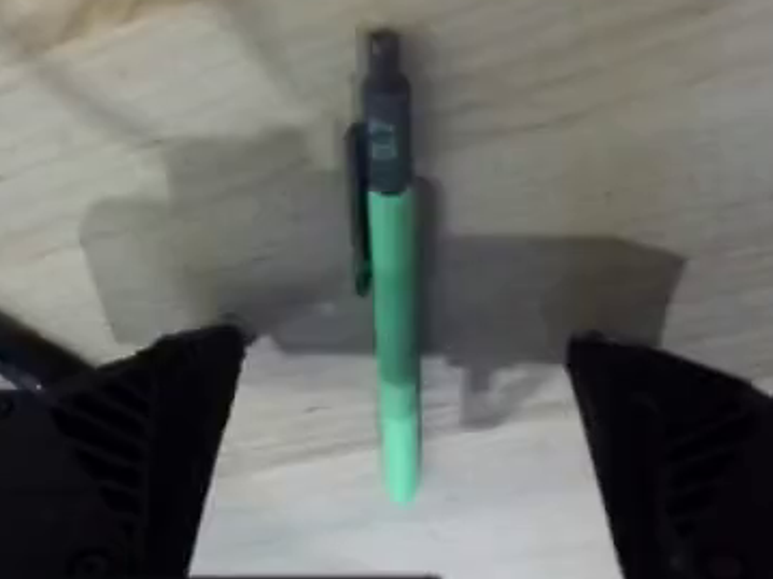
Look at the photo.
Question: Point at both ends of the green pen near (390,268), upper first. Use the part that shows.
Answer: (376,31) and (403,502)

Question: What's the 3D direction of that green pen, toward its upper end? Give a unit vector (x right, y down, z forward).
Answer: x=-0.05, y=-0.79, z=-0.61

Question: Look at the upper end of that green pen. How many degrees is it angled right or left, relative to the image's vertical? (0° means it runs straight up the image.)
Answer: Left by 3°

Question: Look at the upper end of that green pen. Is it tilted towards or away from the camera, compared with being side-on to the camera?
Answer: Towards the camera

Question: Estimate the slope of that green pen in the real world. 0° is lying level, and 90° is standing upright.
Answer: 2°

